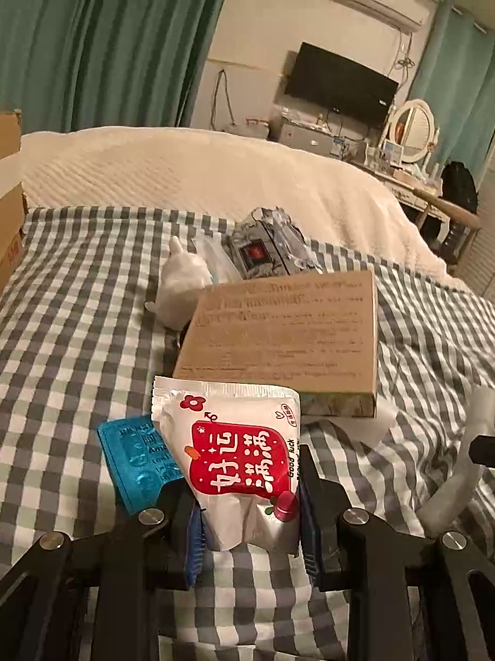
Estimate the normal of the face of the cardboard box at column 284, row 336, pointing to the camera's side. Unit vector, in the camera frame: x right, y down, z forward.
(-0.35, -0.58, -0.74)

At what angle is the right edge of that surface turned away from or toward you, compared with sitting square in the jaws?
toward me by 21 degrees

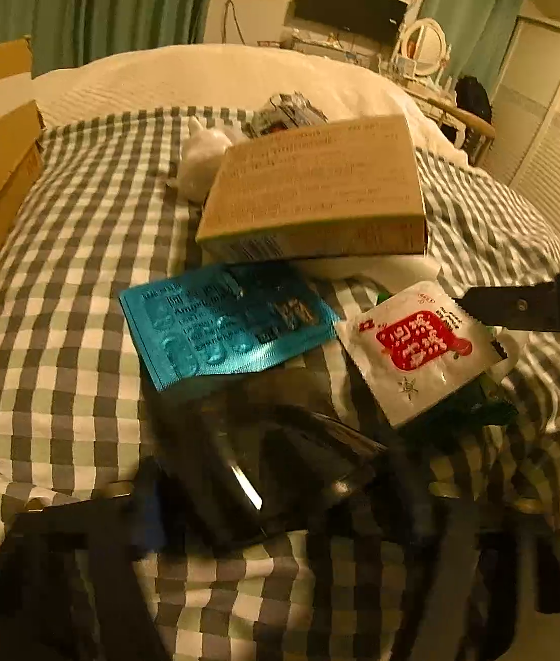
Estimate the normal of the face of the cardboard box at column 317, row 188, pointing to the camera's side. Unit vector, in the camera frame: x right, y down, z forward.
(-0.38, -0.31, -0.87)

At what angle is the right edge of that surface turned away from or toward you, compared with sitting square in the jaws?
toward me by 23 degrees

